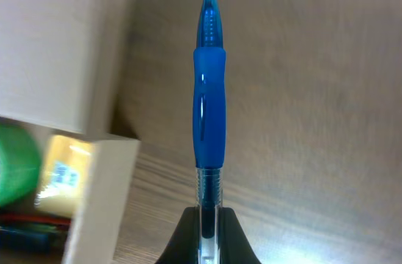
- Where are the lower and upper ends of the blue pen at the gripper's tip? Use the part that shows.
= <210, 263> and <209, 0>
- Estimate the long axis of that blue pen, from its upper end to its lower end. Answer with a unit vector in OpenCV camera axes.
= x=0.01, y=0.99, z=0.17
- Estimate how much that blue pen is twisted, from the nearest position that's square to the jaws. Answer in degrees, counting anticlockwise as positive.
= 0
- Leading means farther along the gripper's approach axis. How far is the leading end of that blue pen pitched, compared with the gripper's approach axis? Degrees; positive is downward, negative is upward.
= -75
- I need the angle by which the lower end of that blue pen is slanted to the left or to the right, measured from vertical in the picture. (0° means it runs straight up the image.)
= 0°
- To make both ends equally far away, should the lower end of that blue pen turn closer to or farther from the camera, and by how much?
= Turn it 13° closer to the camera
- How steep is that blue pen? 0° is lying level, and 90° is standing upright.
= 12°
